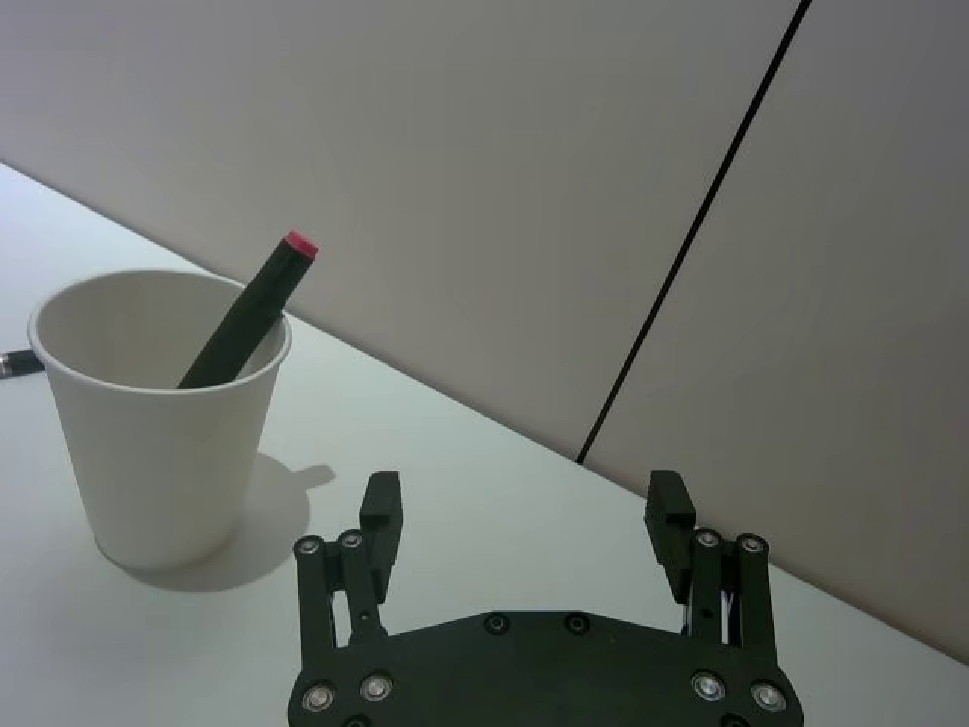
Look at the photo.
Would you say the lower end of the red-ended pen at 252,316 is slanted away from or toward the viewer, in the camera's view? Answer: away
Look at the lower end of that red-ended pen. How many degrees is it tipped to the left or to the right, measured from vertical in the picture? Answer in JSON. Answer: {"direction": "left", "degrees": 35}
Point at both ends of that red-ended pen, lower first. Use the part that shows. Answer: 196,398 and 306,238
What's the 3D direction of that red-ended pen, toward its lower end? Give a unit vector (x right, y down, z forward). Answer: [-0.60, 0.80, 0.08]
